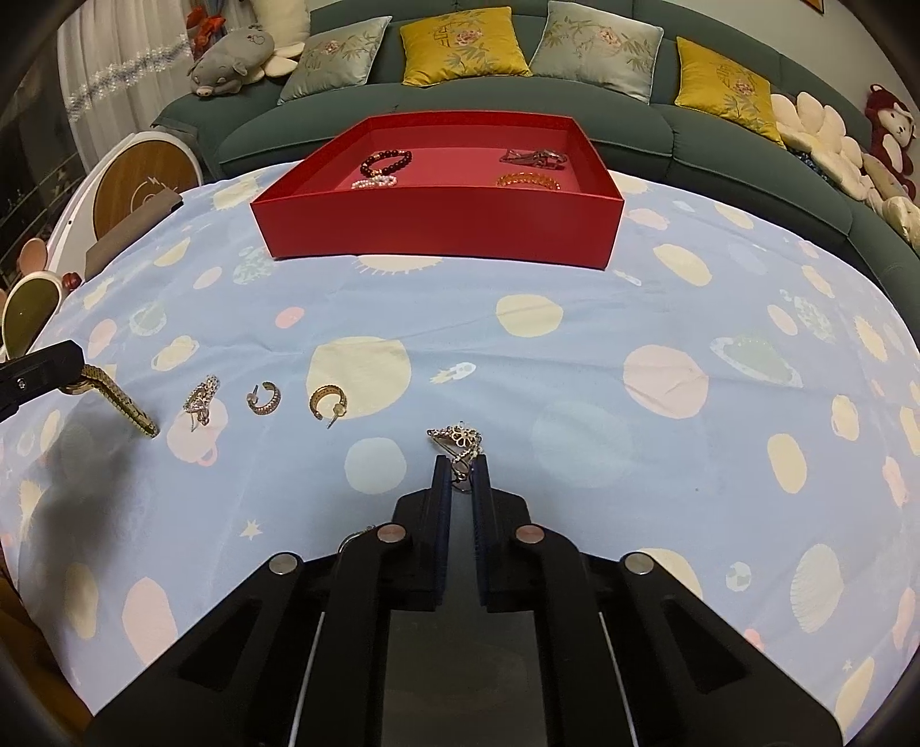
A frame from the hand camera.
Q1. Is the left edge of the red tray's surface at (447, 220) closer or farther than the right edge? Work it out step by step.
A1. Normal (right, down, forward): [-0.15, 0.81, -0.56]
Result: farther

